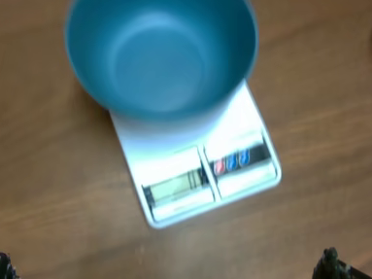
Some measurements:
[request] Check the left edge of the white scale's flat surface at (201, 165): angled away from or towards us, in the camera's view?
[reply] Towards
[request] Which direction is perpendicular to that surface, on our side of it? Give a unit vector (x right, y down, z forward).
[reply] [0.14, -0.19, -0.97]
